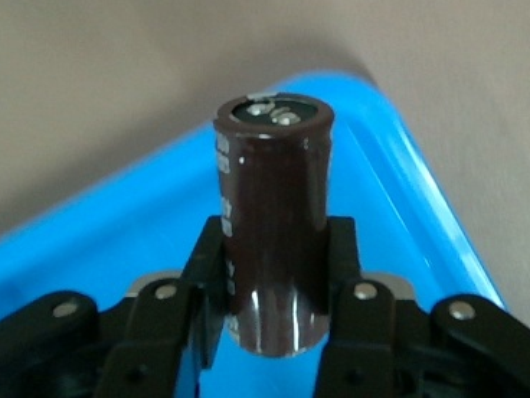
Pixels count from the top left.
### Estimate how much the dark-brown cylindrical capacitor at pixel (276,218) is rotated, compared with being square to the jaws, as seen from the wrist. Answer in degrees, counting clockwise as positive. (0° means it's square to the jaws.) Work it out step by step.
Ends: lower (276,356); upper (275,95)
Axis, upper to lower (right, down, forward): [0.02, 0.88, 0.48]
Fingers: [0.09, -0.33, 0.94]
Result: 2

